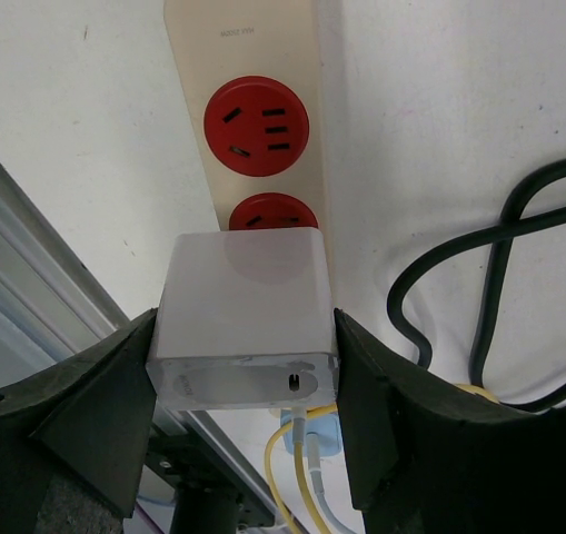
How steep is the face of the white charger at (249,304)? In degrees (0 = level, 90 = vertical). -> 88°
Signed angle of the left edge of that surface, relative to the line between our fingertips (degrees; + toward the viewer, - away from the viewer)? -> -4
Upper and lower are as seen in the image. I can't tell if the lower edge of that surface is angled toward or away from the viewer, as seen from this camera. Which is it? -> toward the viewer
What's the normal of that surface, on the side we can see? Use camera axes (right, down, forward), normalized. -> (-0.04, -0.71, -0.70)
